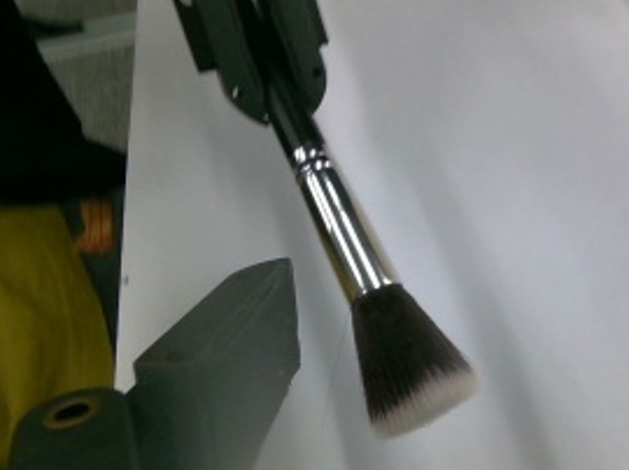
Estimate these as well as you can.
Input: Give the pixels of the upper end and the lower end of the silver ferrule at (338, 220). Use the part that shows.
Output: (301, 146) and (374, 291)
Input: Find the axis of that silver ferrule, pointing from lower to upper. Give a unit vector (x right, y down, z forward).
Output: (-0.37, -0.80, 0.48)
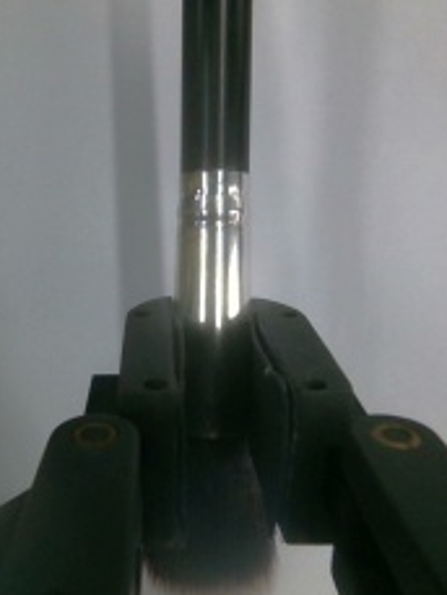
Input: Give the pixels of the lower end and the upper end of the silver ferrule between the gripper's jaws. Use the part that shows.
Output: (215, 328) and (215, 170)
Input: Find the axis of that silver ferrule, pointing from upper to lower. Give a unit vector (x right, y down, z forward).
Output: (0.00, 0.97, 0.24)
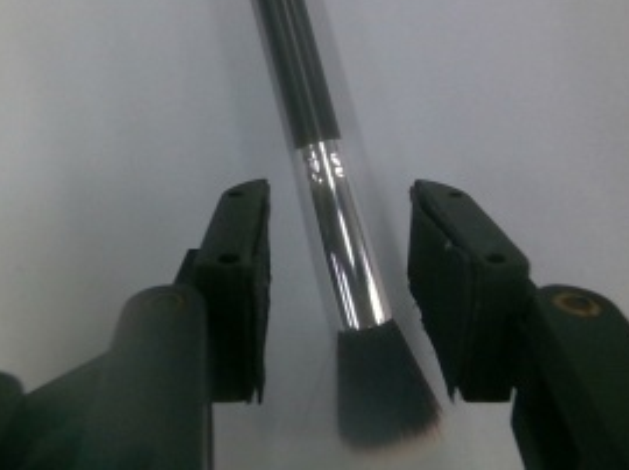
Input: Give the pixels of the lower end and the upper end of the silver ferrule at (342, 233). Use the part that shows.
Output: (369, 327) and (316, 143)
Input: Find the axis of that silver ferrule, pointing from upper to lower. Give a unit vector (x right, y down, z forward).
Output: (0.27, 0.96, 0.04)
